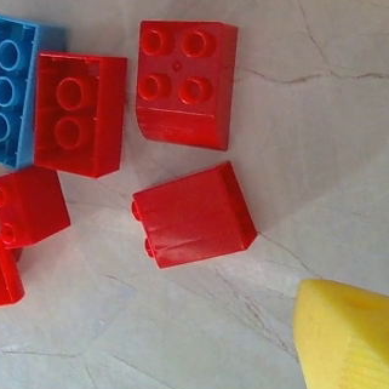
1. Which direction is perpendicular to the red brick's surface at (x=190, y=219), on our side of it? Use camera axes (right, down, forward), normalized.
[-0.35, 0.22, -0.91]
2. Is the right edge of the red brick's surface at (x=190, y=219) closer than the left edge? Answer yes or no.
yes
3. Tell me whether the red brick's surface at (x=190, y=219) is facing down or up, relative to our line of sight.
down
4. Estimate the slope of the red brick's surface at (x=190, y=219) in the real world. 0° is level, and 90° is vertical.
1 degree
